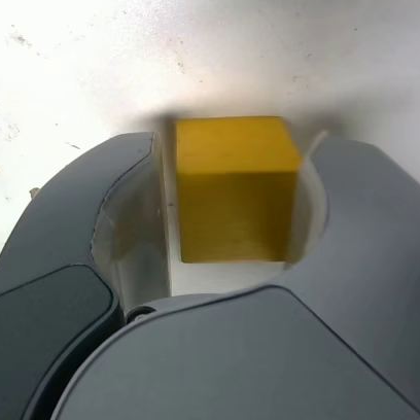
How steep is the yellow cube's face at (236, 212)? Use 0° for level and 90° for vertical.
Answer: 8 degrees.
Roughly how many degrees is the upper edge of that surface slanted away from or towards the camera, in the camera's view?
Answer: Towards by 32 degrees.
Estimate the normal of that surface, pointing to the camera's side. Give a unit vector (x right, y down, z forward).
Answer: x=-0.01, y=0.52, z=-0.85
